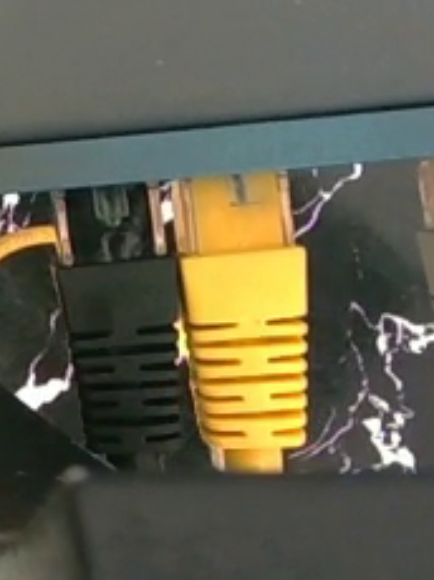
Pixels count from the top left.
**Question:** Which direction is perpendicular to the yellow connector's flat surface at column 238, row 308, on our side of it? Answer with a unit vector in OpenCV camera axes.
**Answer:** (0.21, 0.13, -0.97)

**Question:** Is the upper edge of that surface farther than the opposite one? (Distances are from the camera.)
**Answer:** no

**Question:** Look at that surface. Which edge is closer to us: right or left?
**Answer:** left

